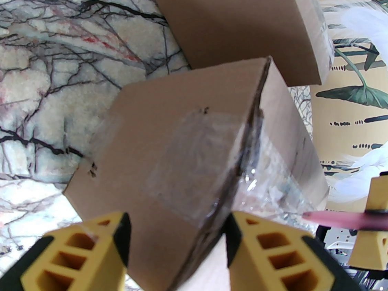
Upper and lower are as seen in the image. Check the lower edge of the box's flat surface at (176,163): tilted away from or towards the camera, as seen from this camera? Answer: towards the camera
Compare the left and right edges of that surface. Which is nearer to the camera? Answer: the right edge
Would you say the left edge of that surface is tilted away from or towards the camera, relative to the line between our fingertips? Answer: away from the camera
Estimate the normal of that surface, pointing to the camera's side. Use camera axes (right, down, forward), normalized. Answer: [-0.60, -0.45, -0.66]
